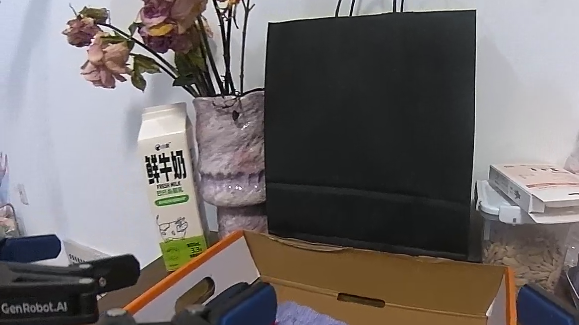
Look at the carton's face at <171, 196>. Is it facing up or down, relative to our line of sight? down
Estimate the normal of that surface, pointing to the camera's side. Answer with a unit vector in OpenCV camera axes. x=0.13, y=0.20, z=-0.97
